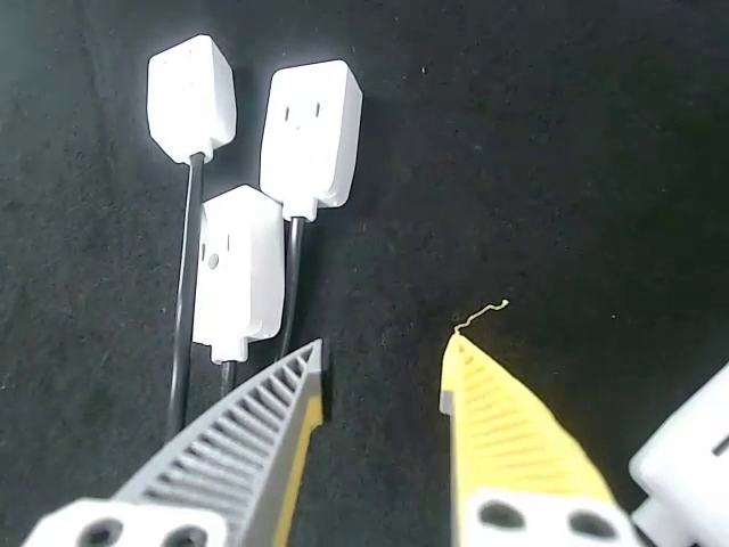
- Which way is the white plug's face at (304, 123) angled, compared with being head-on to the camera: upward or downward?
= up
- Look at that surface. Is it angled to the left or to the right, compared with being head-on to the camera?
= left
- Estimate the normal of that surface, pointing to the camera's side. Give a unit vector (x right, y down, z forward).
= (-0.29, -0.24, -0.93)
